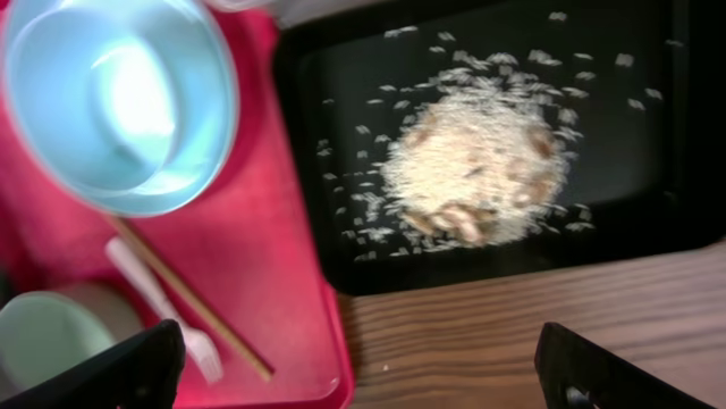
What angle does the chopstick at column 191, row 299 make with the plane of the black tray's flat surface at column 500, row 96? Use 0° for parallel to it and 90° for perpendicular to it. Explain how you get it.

Ends: upper column 108, row 214; lower column 271, row 377
Axis, lower to upper (right, down, forward): [-0.65, -0.74, -0.14]
Other normal: [-0.12, 0.27, -0.96]
Result: 0°.

